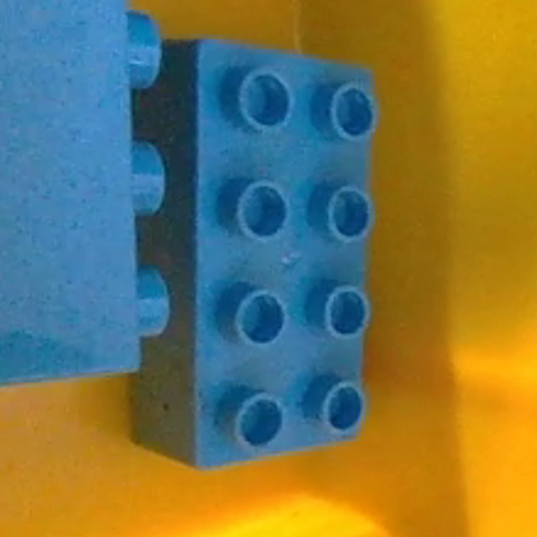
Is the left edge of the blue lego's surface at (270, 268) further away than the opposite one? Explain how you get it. Normal (right, down, forward): (0.56, 0.14, -0.82)
Result: no
